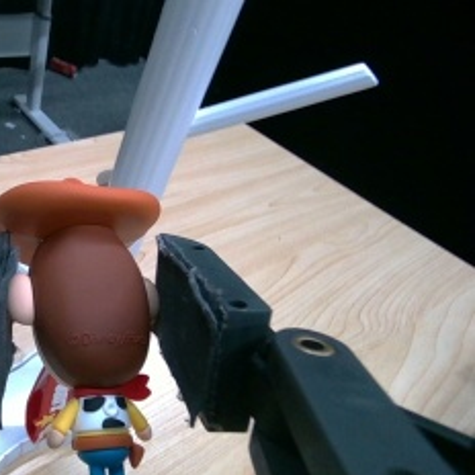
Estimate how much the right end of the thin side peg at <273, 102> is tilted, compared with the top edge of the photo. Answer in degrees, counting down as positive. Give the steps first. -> Ends: right <376, 73>; left <187, 125>
Result: -15
